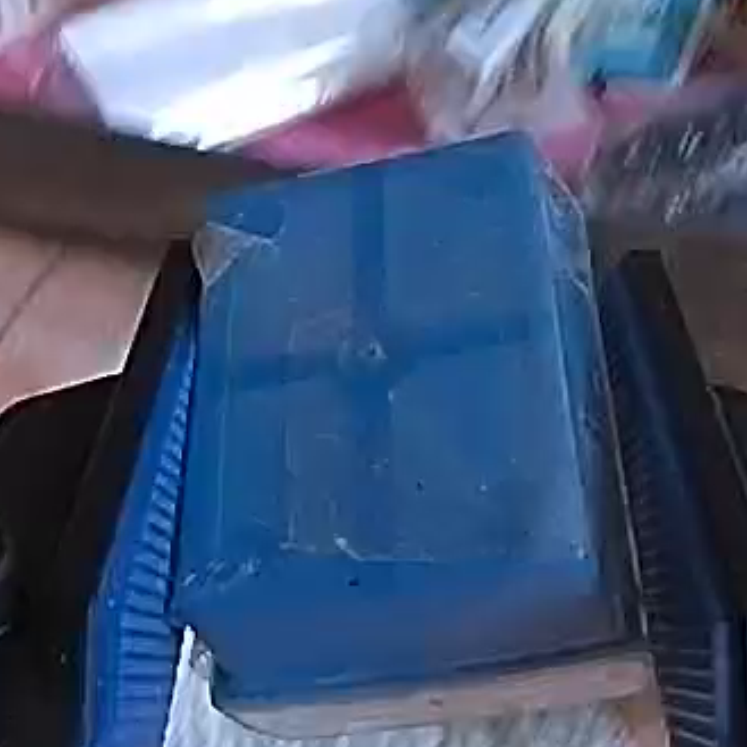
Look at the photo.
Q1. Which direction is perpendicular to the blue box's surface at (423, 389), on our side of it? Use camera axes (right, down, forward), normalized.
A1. x=-0.22, y=-0.55, z=-0.80

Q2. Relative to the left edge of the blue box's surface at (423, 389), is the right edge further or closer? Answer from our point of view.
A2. closer

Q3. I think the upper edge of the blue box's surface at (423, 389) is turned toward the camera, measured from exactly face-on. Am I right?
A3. nope

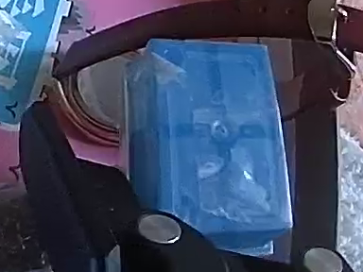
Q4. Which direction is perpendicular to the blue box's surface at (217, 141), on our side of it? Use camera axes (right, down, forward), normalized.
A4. x=0.33, y=-0.36, z=-0.87

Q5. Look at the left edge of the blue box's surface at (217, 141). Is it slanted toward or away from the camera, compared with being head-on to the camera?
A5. toward the camera

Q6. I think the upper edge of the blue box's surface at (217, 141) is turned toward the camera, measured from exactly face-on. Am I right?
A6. nope

